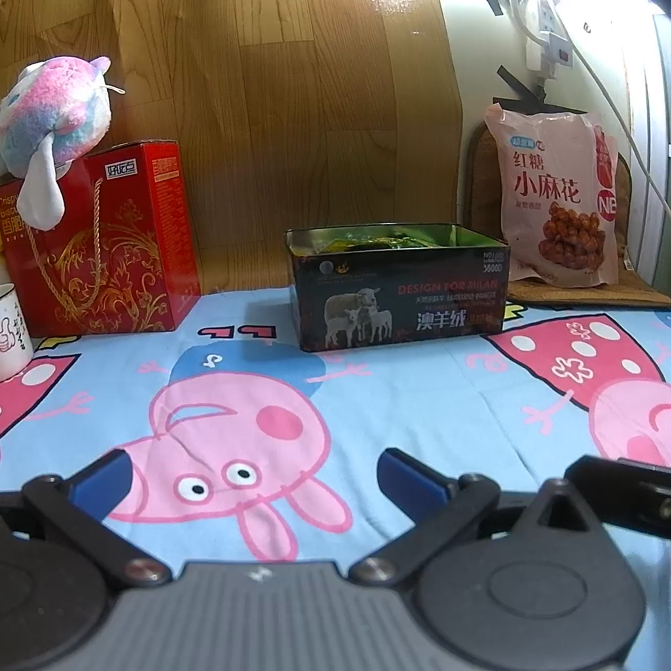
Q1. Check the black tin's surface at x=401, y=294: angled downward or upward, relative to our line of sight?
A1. Down.

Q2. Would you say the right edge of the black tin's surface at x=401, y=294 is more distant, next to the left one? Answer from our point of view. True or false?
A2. True.

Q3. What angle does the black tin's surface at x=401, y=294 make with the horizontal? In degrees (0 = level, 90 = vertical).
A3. 87°.

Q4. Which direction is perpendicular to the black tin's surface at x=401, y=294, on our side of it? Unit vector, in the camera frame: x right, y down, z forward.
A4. x=0.19, y=0.42, z=-0.89

